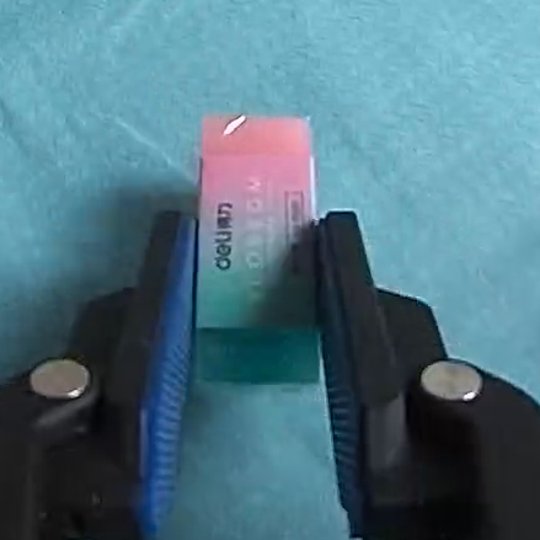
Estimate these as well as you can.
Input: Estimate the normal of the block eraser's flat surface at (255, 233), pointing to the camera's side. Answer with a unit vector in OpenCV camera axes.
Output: [0.02, -0.36, -0.93]
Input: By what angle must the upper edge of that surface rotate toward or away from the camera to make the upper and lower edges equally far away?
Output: Turn it toward the camera by 24°.
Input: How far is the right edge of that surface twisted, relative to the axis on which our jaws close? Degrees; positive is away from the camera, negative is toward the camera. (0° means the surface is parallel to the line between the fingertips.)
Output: 0
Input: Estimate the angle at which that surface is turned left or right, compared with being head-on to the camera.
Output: 0°.
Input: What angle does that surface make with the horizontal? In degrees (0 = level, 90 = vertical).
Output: 1°.
